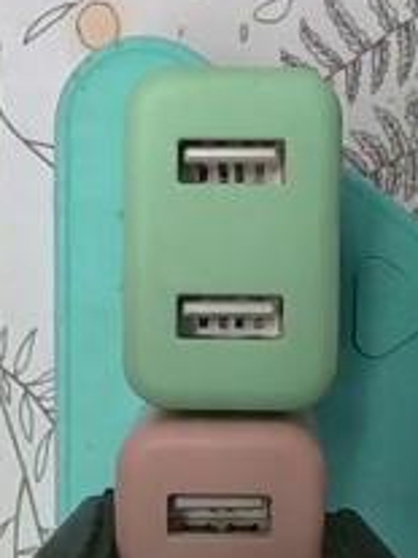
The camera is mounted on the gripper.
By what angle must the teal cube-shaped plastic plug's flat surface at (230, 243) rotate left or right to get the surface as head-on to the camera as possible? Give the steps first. Normal (right, down, forward): [-0.03, -0.05, -1.00]
Result: turn it right by 1 degree
